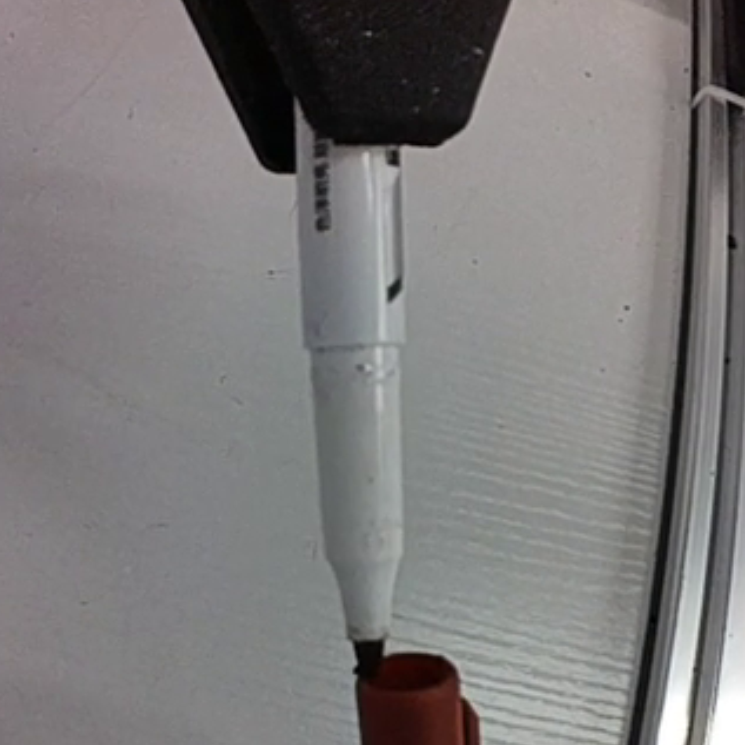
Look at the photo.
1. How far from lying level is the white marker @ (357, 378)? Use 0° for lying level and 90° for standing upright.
28 degrees
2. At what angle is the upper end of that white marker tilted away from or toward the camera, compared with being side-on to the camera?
5 degrees toward the camera
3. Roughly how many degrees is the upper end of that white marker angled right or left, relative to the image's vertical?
2 degrees left
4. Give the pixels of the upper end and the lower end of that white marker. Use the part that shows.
(350, 113) and (369, 643)
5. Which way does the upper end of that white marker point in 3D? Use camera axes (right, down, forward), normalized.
(-0.03, -1.00, -0.07)
